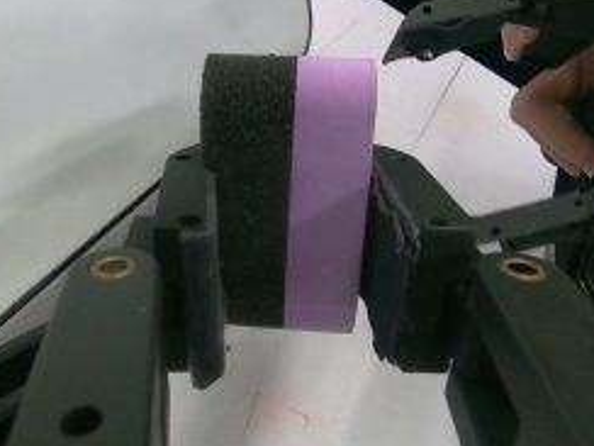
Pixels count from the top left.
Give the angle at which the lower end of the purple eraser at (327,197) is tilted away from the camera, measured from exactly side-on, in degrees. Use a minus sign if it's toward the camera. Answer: 7
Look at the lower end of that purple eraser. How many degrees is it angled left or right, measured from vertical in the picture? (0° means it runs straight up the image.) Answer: left by 3°
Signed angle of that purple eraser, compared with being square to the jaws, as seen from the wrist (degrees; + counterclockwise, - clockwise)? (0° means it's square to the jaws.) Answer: -1
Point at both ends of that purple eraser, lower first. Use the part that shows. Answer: (321,330) and (333,59)
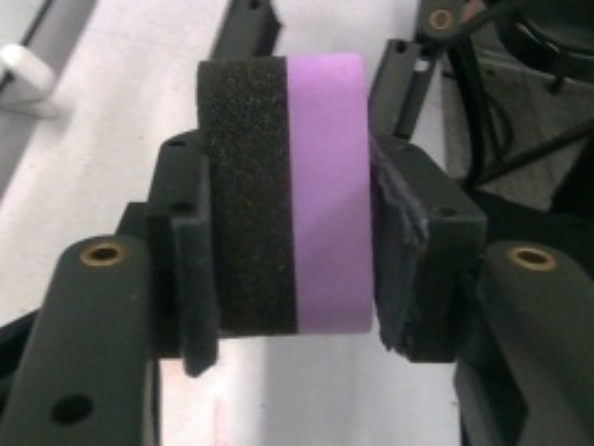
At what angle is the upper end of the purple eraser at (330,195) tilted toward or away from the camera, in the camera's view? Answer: toward by 1°
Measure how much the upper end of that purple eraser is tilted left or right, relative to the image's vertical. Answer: left by 2°
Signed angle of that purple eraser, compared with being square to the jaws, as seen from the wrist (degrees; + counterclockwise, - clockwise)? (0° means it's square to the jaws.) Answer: 2
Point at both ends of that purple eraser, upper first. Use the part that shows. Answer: (326,54) and (334,332)
